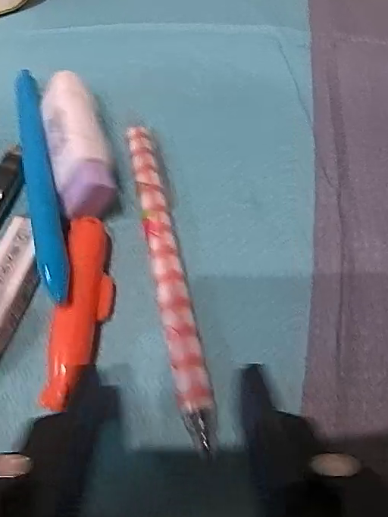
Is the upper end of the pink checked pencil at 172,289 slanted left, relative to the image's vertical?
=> Yes
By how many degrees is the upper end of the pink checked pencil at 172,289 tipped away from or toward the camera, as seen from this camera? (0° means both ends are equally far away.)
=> Away from the camera by 33°
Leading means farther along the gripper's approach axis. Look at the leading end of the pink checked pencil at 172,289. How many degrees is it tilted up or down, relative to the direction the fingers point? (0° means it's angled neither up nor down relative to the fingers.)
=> Up by 42°
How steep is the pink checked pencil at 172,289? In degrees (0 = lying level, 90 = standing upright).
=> 1°
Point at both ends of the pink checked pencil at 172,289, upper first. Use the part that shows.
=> 138,125 and 206,453
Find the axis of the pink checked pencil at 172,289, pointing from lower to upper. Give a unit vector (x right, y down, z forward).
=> (-0.20, -0.83, 0.53)
